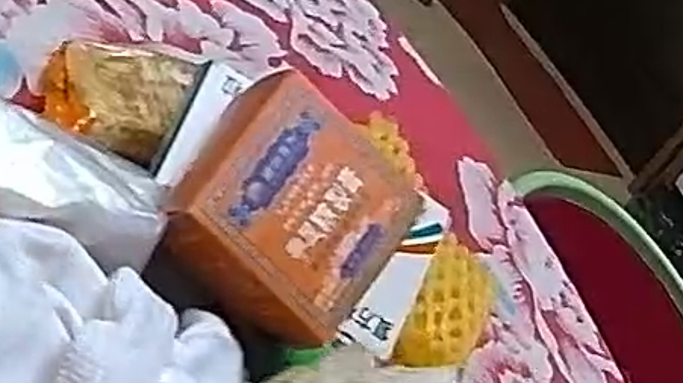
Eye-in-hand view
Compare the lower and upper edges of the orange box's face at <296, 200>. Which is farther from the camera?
upper

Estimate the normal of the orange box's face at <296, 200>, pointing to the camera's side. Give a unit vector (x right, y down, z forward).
(0.27, -0.20, -0.94)

